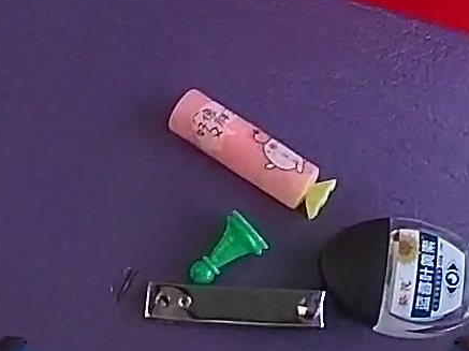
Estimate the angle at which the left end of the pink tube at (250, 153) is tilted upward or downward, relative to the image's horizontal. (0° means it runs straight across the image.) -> 34 degrees up
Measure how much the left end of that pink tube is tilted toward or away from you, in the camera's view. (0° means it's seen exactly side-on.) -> 6 degrees away
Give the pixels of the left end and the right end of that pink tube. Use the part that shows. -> (176, 104) and (324, 203)
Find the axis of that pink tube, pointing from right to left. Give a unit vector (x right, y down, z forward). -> (-0.82, -0.56, 0.11)
